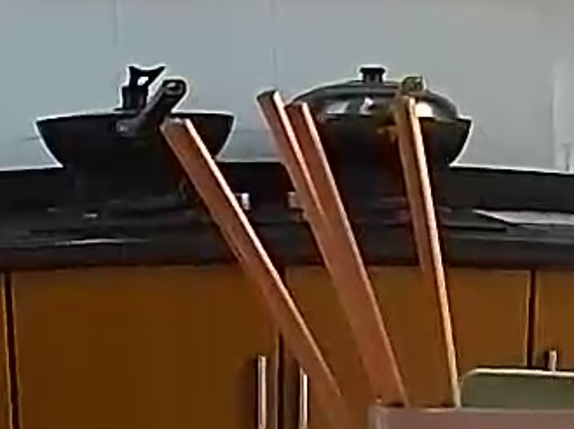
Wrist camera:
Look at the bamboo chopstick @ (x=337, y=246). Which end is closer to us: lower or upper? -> the upper end
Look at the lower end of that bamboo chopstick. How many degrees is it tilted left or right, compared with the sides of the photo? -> 20° right
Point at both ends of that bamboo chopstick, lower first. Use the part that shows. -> (x=394, y=407) and (x=275, y=87)
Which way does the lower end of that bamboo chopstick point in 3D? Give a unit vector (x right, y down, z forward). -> x=0.33, y=0.85, z=0.40
